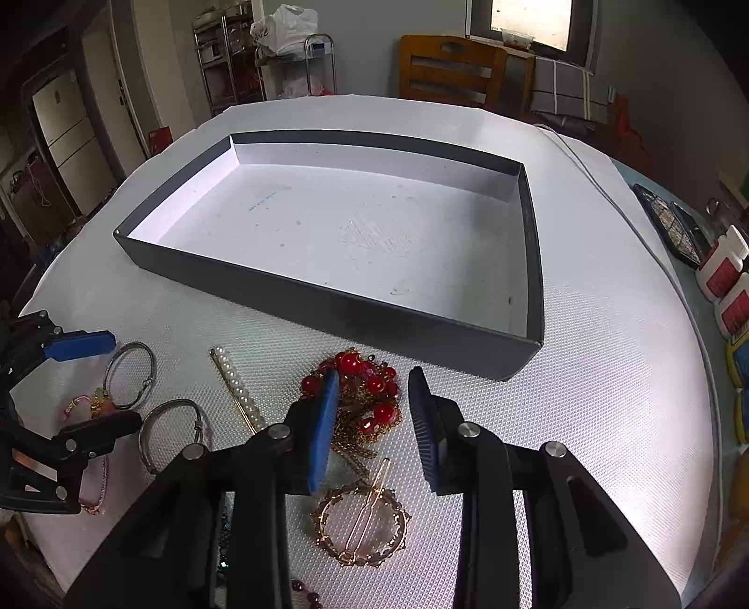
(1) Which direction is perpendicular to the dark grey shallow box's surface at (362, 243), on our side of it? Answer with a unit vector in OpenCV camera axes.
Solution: [-0.02, -0.58, -0.82]
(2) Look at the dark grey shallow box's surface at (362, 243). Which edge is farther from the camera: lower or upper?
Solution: Upper.
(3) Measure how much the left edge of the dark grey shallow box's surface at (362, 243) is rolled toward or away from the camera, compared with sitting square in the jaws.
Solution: Away by 2°.
